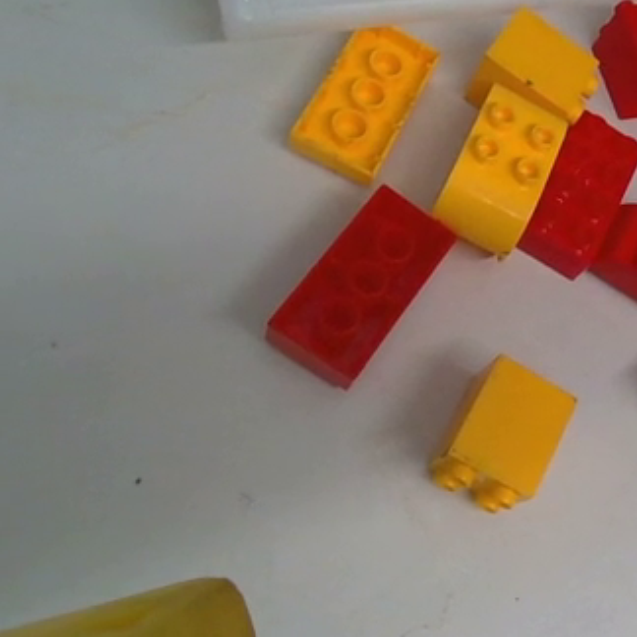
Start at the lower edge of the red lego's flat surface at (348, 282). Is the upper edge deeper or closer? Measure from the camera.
Deeper.
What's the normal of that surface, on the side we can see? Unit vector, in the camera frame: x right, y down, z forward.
x=0.17, y=-0.24, z=-0.96
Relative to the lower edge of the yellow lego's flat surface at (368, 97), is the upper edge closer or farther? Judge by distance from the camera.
Farther.
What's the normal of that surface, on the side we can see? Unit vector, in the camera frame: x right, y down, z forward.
x=0.13, y=-0.26, z=-0.96
